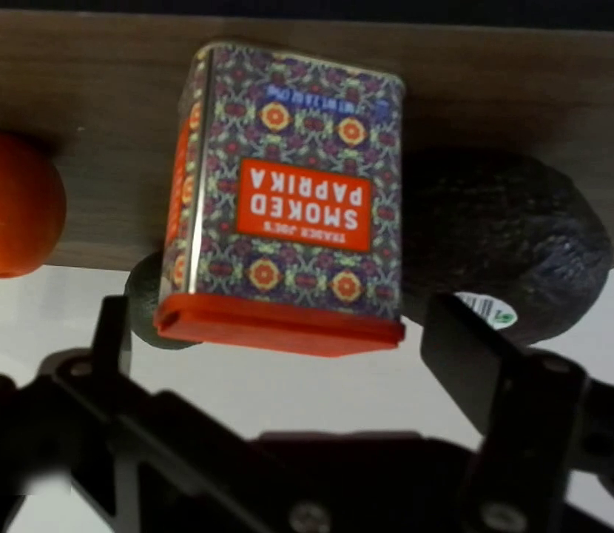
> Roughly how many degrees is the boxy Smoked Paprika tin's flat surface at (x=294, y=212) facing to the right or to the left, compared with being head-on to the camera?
right by 23°
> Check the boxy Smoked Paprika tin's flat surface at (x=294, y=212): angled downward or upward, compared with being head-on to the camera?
up
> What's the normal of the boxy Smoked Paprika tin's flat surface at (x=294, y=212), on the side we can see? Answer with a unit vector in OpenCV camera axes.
x=0.39, y=-0.19, z=-0.90
